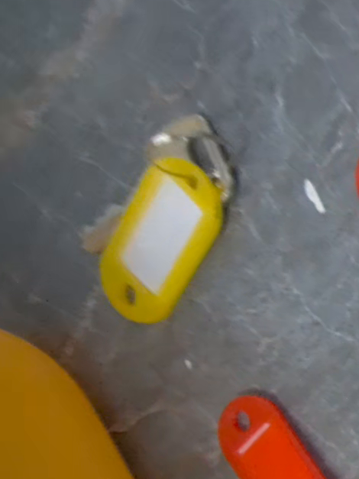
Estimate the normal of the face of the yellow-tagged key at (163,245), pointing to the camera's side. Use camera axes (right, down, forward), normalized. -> (-0.79, -0.04, -0.61)
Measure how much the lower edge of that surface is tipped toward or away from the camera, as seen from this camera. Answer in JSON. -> {"direction": "toward", "degrees": 3}
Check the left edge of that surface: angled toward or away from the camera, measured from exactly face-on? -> away
